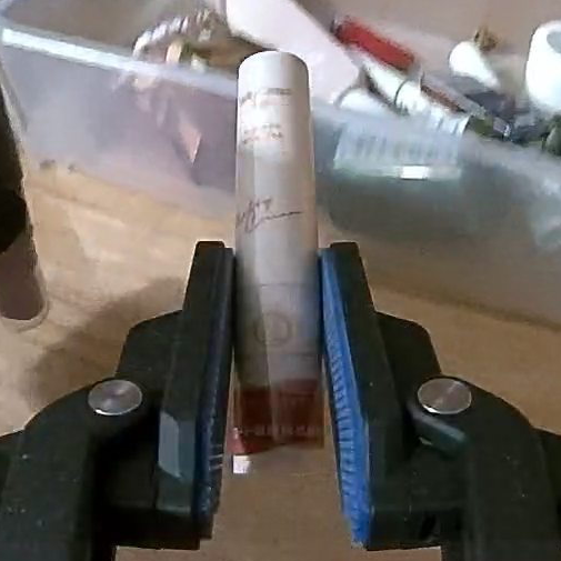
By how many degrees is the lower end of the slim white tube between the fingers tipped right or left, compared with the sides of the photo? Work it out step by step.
Ends: lower <278, 456>; upper <273, 51>
Result: 1° right
